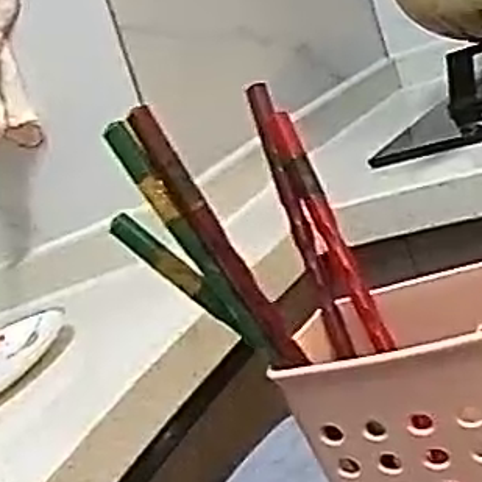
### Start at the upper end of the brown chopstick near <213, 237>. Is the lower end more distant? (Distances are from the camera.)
Yes.

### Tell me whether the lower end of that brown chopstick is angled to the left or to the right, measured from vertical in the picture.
Right.

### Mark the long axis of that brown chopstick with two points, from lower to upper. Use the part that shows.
<299, 365> and <133, 108>

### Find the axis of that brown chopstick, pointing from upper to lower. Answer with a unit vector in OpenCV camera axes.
x=0.55, y=0.81, z=0.18

